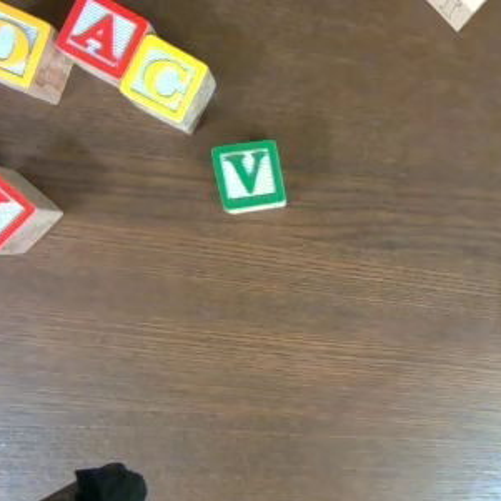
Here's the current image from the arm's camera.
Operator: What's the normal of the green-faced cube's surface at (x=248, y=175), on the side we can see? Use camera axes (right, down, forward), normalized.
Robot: [-0.09, 0.01, -1.00]
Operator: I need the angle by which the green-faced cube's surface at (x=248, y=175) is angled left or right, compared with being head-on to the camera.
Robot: left by 5°
